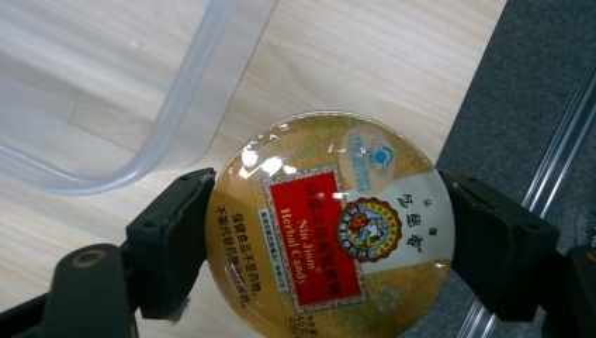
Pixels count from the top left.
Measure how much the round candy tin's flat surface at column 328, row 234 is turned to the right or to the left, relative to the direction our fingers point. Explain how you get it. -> Normal (right, down, forward): [0.00, 0.05, -1.00]
Fingers: [-0.01, -0.31, 0.95]
Result: 0 degrees.
